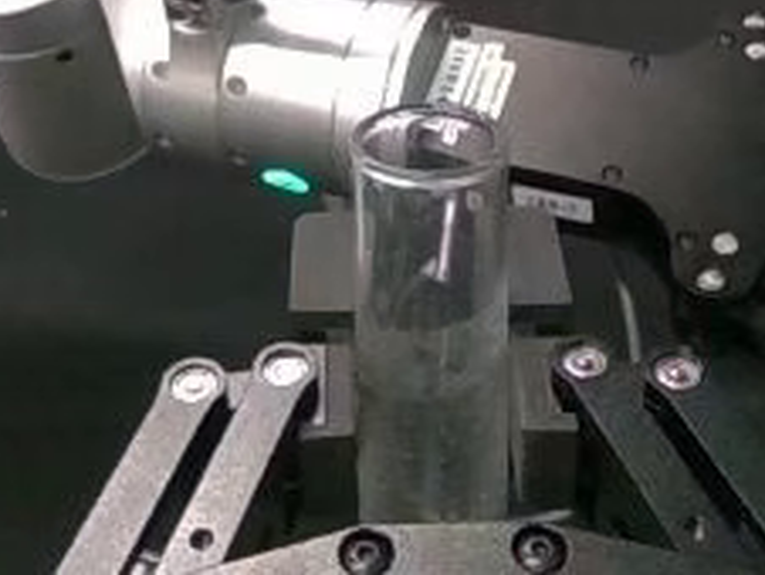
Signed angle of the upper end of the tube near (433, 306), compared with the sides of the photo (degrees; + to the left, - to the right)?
0
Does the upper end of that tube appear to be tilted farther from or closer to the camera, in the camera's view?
Closer
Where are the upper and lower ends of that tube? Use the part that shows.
(434, 106) and (431, 526)
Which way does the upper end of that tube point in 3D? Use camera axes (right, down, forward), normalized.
[0.01, -0.93, -0.37]
